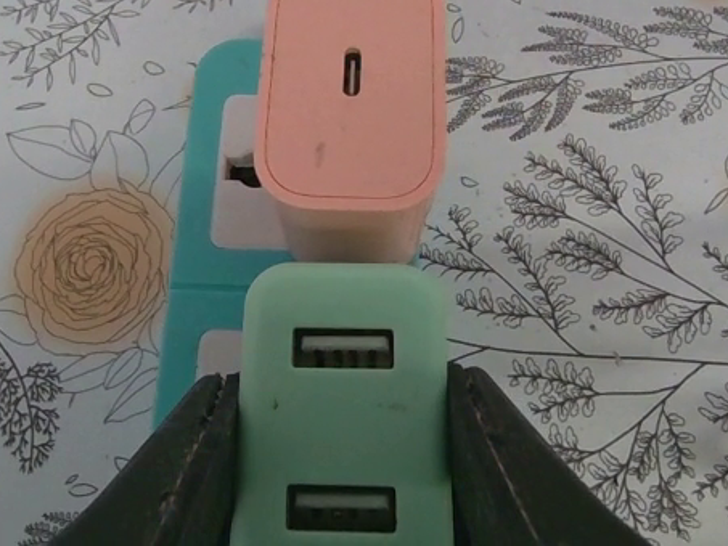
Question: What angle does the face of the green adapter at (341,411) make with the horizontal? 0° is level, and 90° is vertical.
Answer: 2 degrees

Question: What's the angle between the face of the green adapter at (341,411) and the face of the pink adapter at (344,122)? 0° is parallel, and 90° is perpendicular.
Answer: 1 degree

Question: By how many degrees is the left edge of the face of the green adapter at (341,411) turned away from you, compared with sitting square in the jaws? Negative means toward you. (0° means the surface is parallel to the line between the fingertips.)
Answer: 0

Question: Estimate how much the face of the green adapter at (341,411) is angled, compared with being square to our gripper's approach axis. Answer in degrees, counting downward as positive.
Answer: -45

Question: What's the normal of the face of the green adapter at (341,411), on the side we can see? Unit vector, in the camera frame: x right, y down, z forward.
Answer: (0.02, -0.19, -0.98)

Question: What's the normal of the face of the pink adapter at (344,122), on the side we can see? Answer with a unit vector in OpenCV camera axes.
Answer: (0.02, -0.18, -0.98)

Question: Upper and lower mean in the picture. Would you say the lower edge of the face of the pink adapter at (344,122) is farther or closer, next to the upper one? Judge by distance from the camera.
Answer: closer

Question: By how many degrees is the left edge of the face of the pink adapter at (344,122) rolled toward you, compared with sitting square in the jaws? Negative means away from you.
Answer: -1

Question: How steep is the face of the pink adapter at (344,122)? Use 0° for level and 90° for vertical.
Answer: 2 degrees

